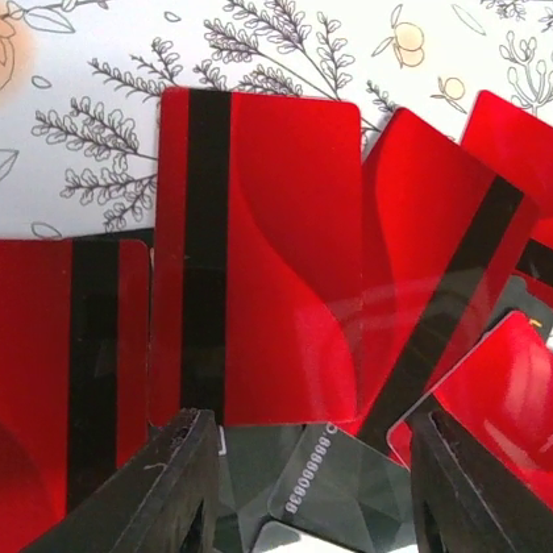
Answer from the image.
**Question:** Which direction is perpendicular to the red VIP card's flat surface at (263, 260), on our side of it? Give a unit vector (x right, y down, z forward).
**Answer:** (0.19, -0.05, -0.98)

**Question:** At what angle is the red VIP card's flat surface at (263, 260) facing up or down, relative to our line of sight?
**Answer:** up by 5°

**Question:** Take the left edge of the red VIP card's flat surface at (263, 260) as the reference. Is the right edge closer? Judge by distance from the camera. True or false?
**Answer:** false

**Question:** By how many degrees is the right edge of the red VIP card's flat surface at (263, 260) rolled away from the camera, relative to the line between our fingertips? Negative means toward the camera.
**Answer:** 15

